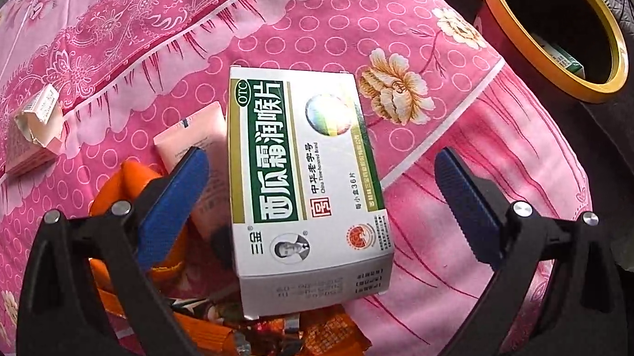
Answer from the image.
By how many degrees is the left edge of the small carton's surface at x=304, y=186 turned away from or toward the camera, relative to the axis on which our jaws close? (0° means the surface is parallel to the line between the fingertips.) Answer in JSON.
{"direction": "toward", "degrees": 16}

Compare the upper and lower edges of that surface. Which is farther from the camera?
The upper edge

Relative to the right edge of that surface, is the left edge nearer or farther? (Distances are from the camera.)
Nearer

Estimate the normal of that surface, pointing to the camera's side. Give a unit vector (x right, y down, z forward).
[0.27, -0.28, -0.92]

